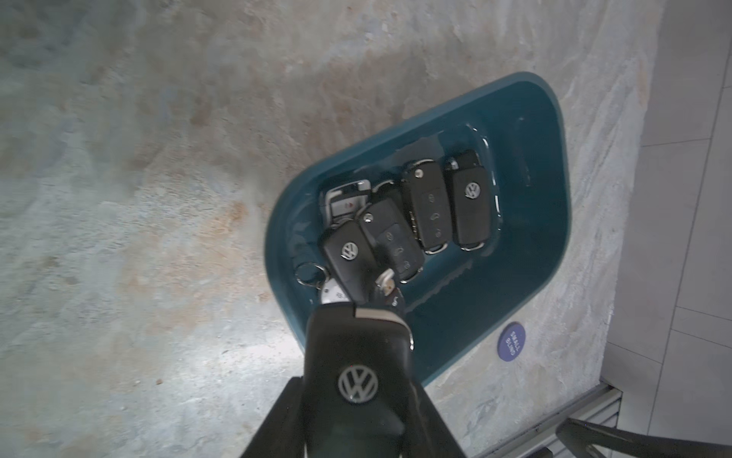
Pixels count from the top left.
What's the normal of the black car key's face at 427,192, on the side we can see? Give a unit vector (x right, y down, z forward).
(0.26, 0.09, -0.96)
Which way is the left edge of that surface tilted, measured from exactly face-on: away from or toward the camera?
Toward the camera.
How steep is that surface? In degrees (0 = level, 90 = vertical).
11 degrees.
